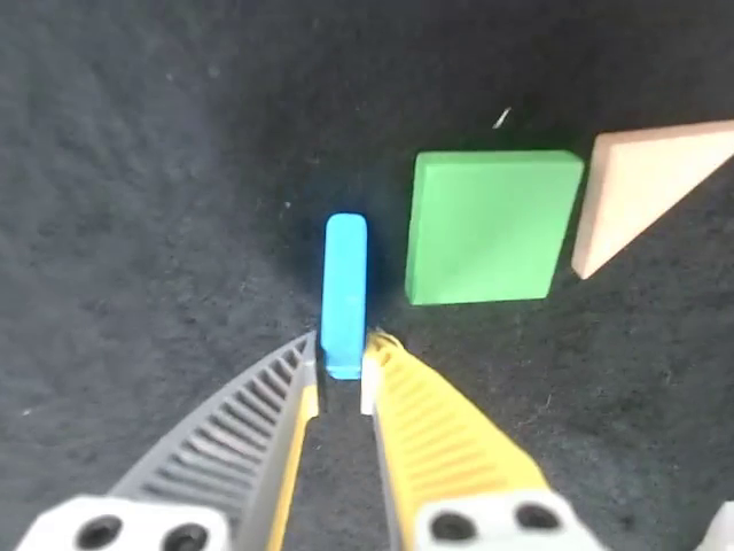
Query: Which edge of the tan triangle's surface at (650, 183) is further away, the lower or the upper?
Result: the lower edge
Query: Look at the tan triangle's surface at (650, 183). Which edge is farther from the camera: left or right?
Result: the right edge
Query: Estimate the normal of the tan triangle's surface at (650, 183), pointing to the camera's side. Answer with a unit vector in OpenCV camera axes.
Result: [0.16, 0.55, -0.82]
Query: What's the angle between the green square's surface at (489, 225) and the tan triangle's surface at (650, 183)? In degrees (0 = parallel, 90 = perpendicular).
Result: 1°
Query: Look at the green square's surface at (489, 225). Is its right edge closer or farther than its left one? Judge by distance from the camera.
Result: farther
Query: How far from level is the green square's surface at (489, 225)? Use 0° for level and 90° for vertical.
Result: 3°
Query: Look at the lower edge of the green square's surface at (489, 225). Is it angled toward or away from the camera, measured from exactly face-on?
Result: away from the camera
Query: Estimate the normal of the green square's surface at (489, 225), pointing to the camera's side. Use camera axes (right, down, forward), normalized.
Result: [0.18, 0.55, -0.82]
